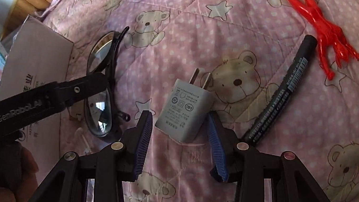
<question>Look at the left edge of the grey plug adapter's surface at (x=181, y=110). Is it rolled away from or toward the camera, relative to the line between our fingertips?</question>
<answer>Away</answer>
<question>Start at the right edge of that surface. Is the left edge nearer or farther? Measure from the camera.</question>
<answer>Farther</answer>
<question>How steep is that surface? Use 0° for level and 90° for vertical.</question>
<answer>7°</answer>
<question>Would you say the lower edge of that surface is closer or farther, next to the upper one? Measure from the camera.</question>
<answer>Closer</answer>
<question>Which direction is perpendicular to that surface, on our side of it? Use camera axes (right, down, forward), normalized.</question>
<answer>x=-0.32, y=-0.28, z=-0.90</answer>
